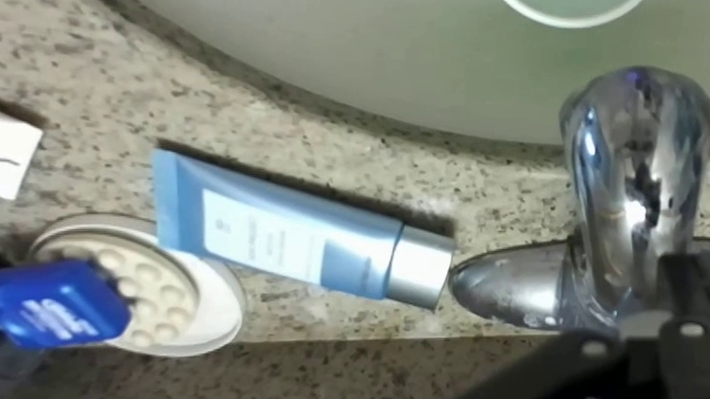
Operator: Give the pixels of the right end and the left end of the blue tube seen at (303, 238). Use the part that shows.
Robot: (446, 277) and (137, 194)
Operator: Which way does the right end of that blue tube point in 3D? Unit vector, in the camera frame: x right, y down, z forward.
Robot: (0.95, 0.27, -0.17)
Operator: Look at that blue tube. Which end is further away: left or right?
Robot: left
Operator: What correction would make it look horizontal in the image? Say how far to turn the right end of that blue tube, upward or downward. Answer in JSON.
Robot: {"turn": "up", "degrees": 15}
